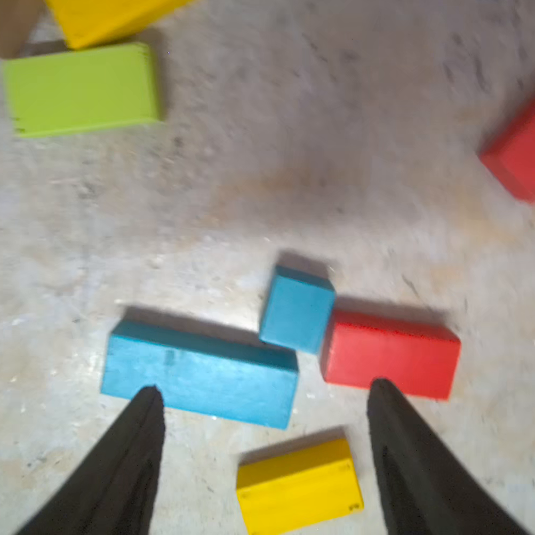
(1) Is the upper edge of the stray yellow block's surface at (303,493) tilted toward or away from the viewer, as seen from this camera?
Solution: Toward.
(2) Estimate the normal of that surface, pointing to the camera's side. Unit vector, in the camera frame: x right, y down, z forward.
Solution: [0.01, 0.28, -0.96]
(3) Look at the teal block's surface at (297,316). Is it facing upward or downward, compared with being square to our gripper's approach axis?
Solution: Up.
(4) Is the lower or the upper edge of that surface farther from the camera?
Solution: Lower.
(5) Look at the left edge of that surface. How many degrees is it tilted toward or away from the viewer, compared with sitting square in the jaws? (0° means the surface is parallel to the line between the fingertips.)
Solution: Toward by 2°.
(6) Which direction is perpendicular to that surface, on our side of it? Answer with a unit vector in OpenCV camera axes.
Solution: [0.04, 0.28, -0.96]
